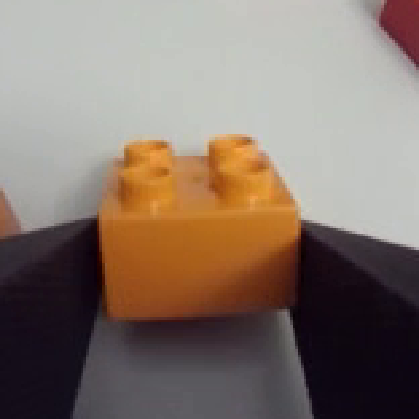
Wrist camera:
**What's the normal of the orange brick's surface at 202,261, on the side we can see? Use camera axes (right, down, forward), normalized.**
[0.07, 0.36, -0.93]

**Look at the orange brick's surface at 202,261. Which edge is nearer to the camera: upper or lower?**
The upper edge.

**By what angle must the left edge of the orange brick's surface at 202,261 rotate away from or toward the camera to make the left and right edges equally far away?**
Turn it away from the camera by 4°.

